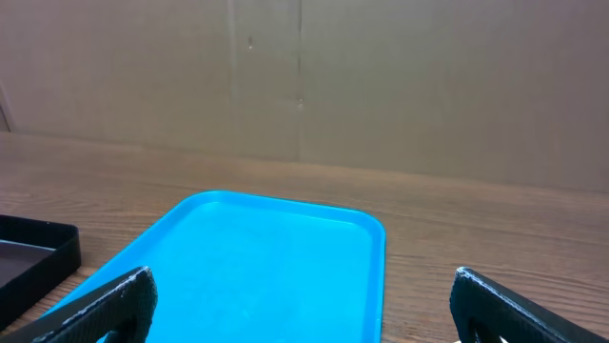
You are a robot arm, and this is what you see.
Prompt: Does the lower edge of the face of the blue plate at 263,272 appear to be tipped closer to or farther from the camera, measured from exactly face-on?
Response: Closer.

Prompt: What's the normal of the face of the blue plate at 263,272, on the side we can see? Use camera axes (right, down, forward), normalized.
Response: x=0.01, y=-0.91, z=-0.42

